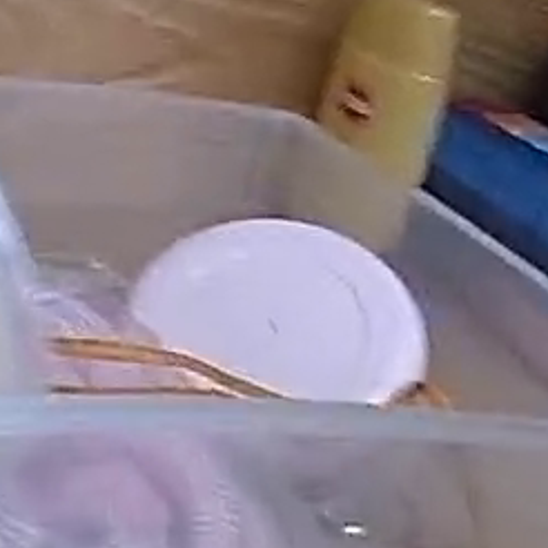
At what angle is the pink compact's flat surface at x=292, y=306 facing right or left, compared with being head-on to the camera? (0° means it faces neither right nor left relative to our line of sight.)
Right by 1°

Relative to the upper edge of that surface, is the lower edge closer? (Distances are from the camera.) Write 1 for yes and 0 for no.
1

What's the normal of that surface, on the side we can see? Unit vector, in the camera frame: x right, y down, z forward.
(-0.01, -0.65, -0.76)

